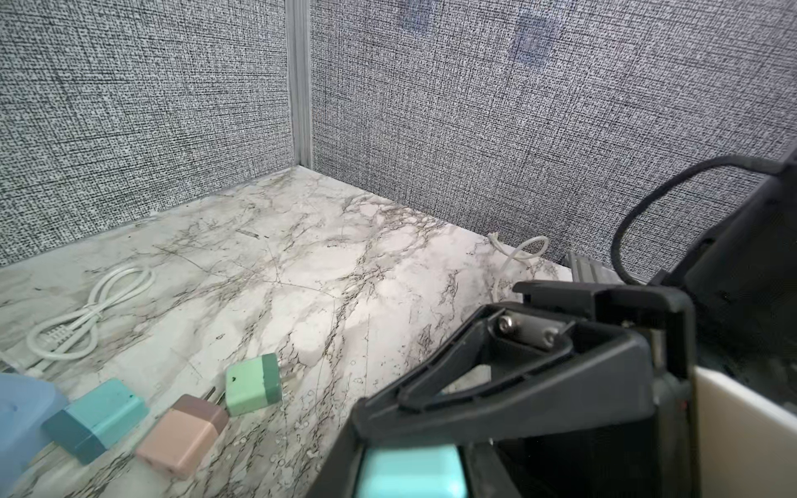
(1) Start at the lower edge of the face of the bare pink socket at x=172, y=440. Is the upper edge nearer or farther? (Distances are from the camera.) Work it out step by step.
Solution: Normal (right, down, forward): (0.14, -0.76, -0.63)
Result: Farther
